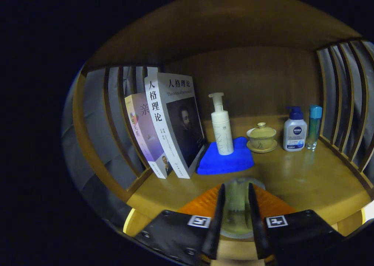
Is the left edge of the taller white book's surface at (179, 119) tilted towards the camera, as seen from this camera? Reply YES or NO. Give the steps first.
Normal (right, down, forward): [0.86, -0.10, -0.51]
Result: YES
